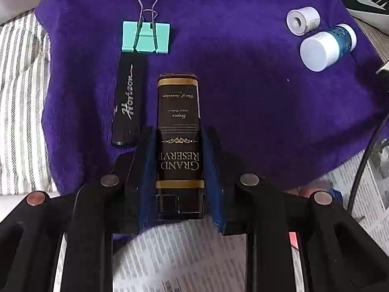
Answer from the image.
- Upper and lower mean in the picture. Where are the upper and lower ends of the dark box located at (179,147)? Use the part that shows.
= (175,74) and (182,219)
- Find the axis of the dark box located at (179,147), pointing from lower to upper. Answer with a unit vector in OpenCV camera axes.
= (-0.07, -0.98, 0.20)
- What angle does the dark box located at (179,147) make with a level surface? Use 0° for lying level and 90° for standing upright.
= 3 degrees
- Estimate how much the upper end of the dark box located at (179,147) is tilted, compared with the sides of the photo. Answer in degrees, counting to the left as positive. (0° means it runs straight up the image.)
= 3
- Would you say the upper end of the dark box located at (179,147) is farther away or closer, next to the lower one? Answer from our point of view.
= farther away
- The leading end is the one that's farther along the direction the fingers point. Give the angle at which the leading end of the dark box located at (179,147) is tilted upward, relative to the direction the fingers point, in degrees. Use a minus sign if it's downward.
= 45
